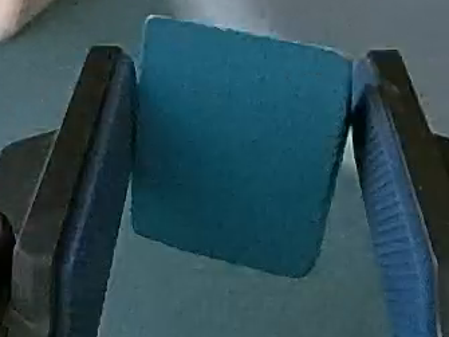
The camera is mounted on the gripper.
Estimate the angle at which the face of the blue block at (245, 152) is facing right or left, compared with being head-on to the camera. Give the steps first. Normal (right, down, forward): x=-0.20, y=0.38, z=-0.90
Result: 11 deg left.
